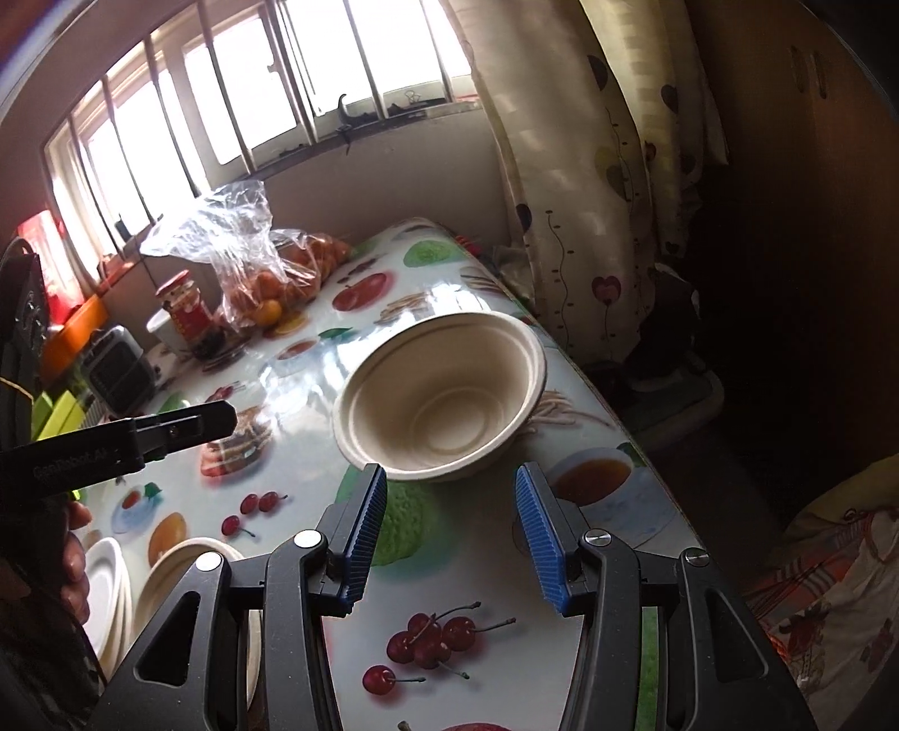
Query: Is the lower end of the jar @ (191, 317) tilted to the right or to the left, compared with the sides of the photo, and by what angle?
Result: To the right by 28 degrees
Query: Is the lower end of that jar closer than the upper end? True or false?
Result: False
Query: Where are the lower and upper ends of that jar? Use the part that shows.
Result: (213, 355) and (171, 278)
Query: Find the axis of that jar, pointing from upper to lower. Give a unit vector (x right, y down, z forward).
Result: [0.20, 0.78, 0.59]
